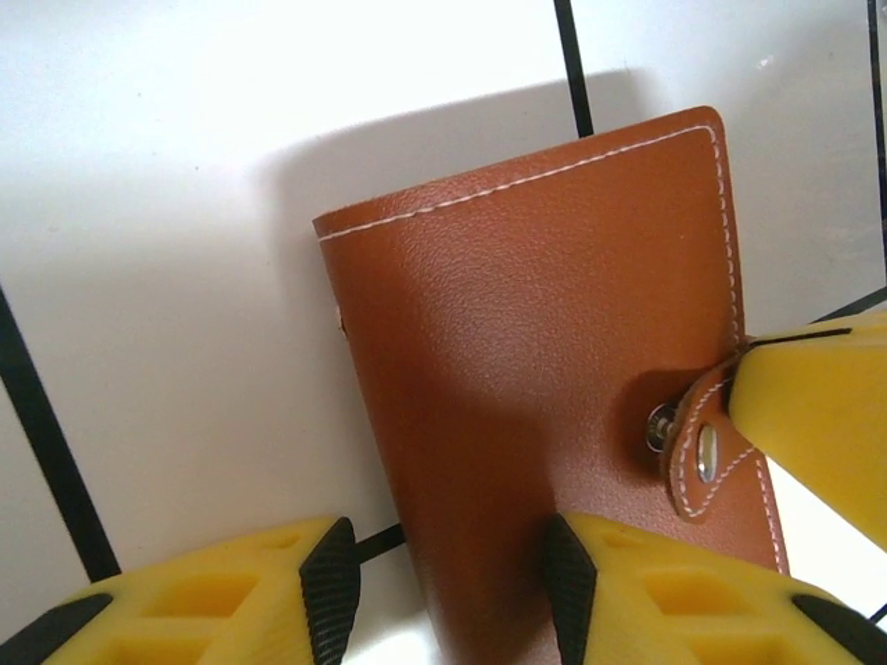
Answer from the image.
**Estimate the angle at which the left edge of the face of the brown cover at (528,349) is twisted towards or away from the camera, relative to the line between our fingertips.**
23 degrees towards

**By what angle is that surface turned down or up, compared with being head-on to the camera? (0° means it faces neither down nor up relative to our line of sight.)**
12 degrees down

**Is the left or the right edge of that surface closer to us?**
Left

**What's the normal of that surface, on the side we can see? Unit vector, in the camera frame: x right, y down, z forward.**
x=0.39, y=0.15, z=-0.91

